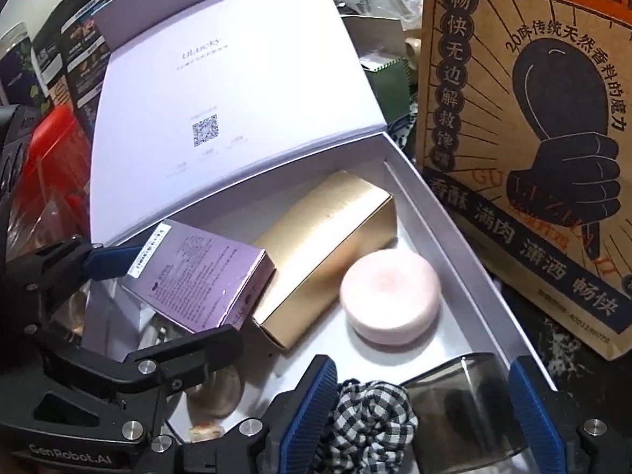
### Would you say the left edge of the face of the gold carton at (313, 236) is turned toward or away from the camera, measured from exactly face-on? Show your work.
Normal (right, down, forward): [-0.27, -0.61, -0.75]
Result: Away.

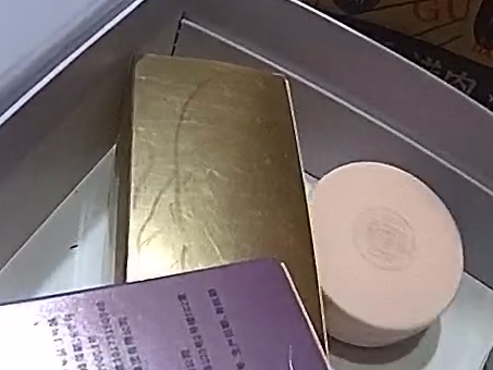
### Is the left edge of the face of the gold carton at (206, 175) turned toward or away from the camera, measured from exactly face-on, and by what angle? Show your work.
Normal (right, down, forward): [0.30, -0.59, -0.75]
Result: 19° toward.

